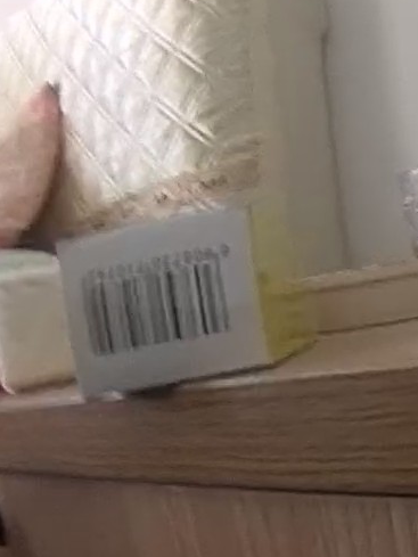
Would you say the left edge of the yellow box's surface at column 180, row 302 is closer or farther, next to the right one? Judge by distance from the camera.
farther
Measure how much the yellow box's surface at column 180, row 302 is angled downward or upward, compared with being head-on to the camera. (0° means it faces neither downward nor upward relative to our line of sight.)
0°
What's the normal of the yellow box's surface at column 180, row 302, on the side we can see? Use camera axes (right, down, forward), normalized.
[-0.21, -0.03, -0.98]
